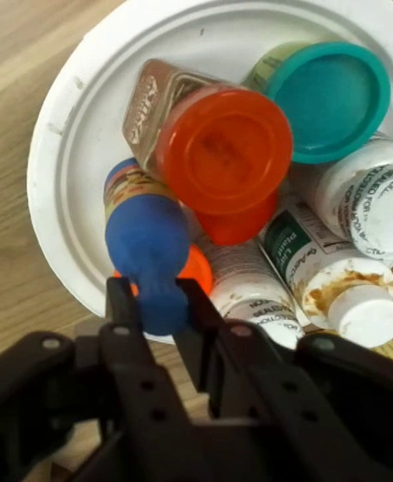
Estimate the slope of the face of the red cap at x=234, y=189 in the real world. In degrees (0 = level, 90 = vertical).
5 deg
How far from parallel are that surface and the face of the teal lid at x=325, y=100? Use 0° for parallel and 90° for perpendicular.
4 deg
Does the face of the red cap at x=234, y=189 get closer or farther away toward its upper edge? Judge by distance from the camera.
Closer
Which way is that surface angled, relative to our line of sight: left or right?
Right
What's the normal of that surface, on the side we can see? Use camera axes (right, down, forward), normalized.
x=0.17, y=0.39, z=-0.91
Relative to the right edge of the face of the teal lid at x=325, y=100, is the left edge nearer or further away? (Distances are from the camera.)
Nearer
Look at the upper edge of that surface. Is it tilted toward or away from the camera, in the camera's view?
Toward
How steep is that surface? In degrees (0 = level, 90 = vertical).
2 deg
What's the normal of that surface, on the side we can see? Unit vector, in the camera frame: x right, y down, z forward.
x=0.18, y=0.44, z=-0.88
